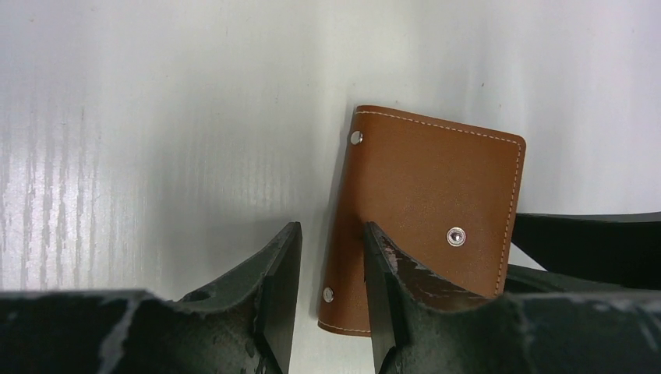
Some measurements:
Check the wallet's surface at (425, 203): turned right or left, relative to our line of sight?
Right
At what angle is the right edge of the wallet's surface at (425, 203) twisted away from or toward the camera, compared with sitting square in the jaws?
5 degrees away
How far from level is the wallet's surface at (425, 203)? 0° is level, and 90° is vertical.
24 degrees
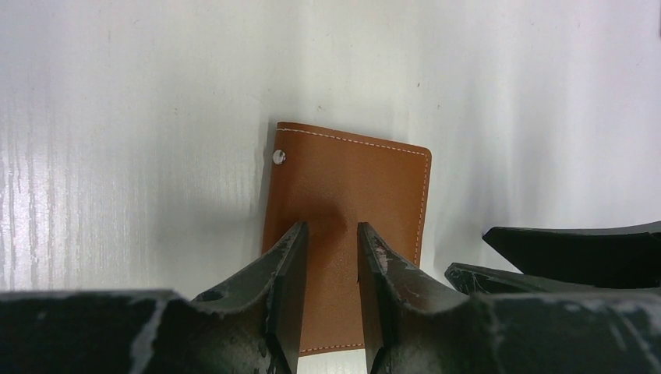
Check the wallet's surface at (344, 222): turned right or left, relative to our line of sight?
Right
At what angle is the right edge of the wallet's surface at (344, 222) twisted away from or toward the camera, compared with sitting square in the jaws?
24 degrees away
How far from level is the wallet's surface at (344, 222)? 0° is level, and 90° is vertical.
8 degrees
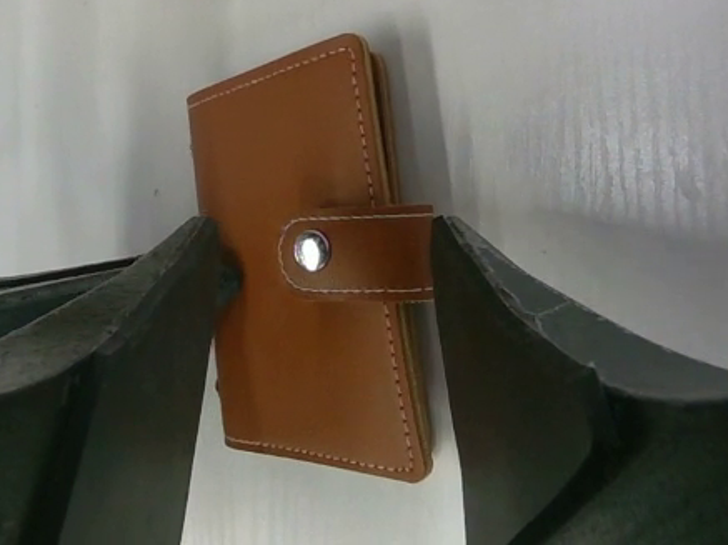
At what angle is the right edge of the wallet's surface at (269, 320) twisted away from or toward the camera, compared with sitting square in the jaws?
43 degrees toward
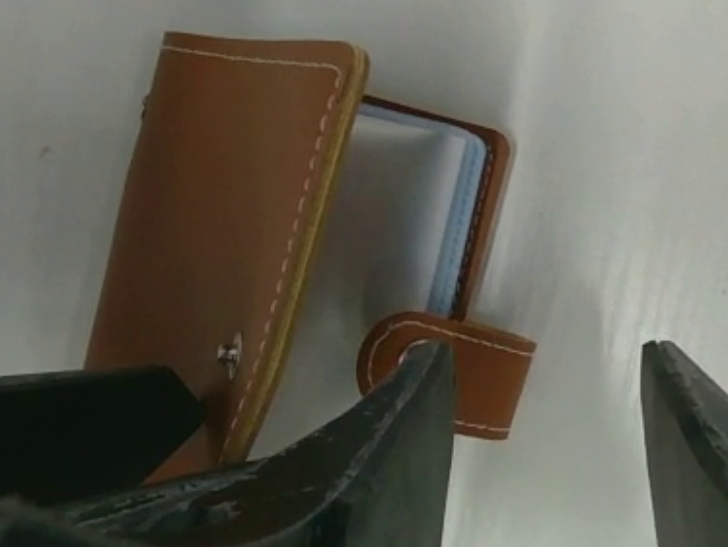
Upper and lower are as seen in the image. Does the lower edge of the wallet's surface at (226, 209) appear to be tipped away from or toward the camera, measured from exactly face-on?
Toward
